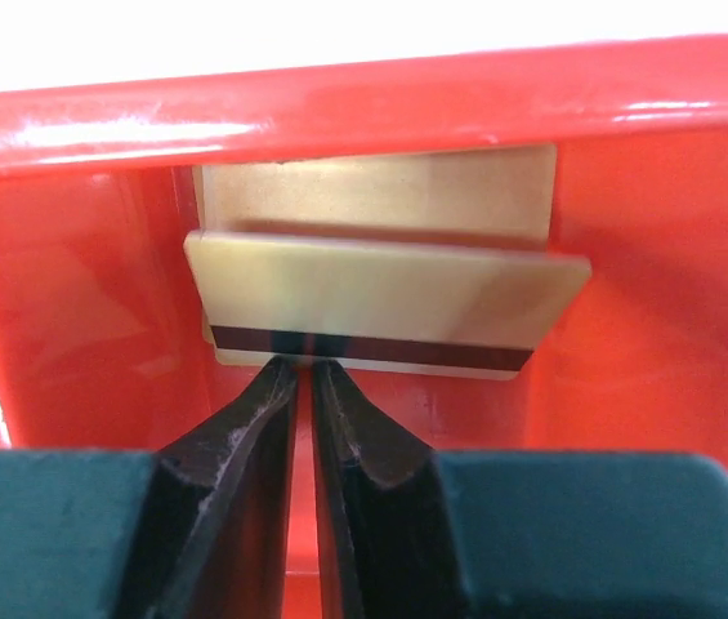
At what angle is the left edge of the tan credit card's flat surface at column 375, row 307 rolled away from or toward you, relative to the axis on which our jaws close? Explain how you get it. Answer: Normal (right, down, forward): [-0.02, 0.68, -0.73]
Line between the fingertips: [0.99, 0.01, 0.10]
Result: away from me by 5 degrees
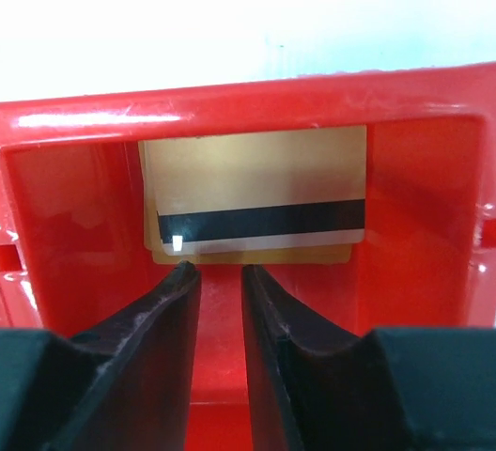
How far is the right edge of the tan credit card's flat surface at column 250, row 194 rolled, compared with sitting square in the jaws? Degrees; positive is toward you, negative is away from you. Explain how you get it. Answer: Normal (right, down, forward): [0.00, 0.34, -0.94]
Line between the fingertips: [1.00, 0.01, 0.06]
Result: 3
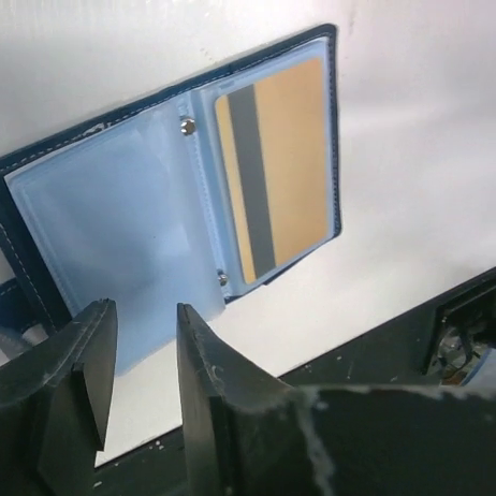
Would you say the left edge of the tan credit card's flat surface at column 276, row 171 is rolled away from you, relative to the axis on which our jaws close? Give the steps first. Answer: Normal (right, down, forward): [0.66, 0.34, -0.67]
Line between the fingertips: [0.98, 0.01, 0.20]
Result: no
